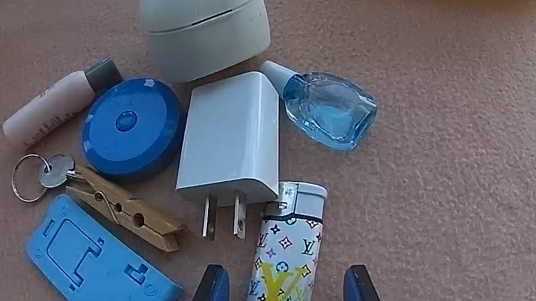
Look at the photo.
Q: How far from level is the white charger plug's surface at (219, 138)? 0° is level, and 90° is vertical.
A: 16°
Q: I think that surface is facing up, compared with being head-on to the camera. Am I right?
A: Yes
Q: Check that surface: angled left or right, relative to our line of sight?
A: Left
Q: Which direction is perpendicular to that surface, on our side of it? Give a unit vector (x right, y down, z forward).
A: [-0.33, -0.44, -0.83]
